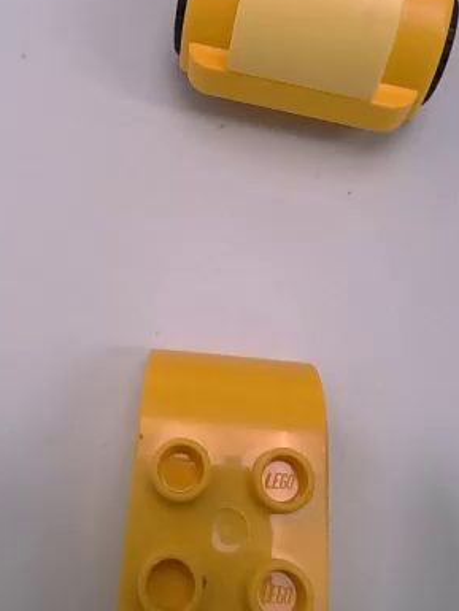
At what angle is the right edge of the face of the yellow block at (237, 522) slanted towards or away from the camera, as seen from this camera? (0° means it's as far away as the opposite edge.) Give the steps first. Normal (right, down, forward): x=0.16, y=-0.29, z=-0.94
Result: Away by 10°.
